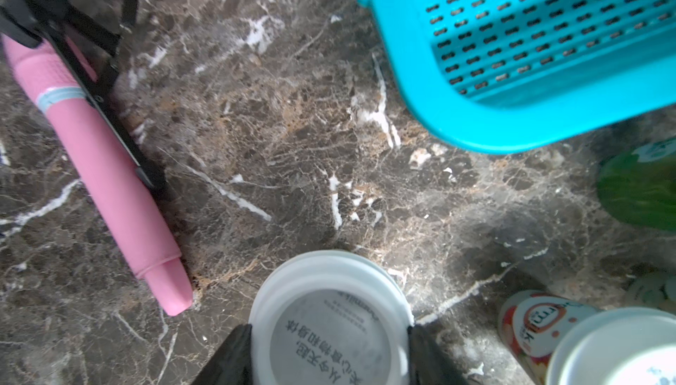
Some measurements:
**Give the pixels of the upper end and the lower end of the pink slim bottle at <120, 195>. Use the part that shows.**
<29, 35> and <186, 308>

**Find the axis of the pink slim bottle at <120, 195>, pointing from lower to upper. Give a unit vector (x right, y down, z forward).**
[-0.51, -0.86, -0.01]

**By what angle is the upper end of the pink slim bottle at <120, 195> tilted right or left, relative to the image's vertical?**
30 degrees left

